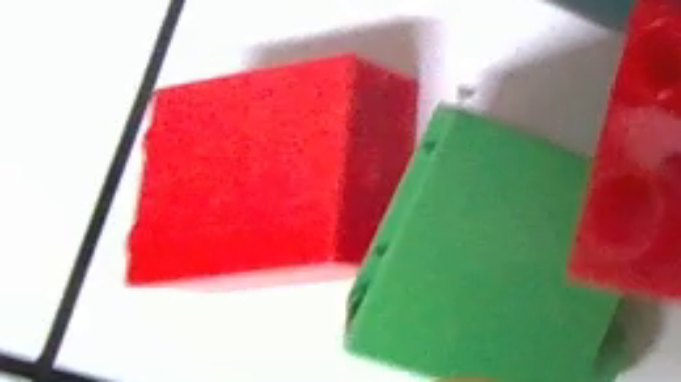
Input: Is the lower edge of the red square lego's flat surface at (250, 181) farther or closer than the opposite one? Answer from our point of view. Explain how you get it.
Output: Normal (right, down, forward): (-0.67, -0.20, -0.72)
Result: Closer
